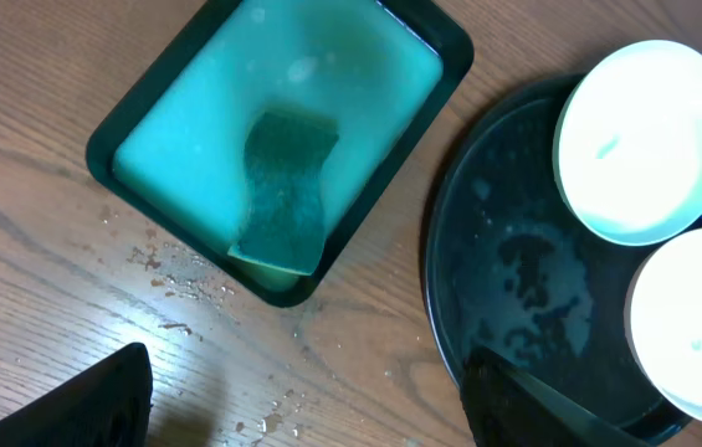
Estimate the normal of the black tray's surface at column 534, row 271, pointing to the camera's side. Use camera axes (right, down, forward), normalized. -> [0.30, -0.01, -0.95]
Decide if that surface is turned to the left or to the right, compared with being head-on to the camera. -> to the right
